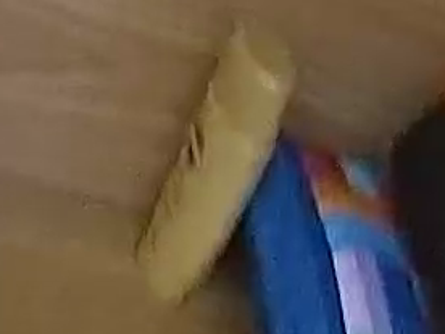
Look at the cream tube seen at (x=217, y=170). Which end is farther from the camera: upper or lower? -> Lower
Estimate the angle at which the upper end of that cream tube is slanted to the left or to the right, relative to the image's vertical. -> 23 degrees right
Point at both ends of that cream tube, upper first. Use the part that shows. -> (x=269, y=38) and (x=156, y=299)
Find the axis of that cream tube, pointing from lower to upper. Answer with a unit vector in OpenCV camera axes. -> x=0.38, y=-0.78, z=-0.50
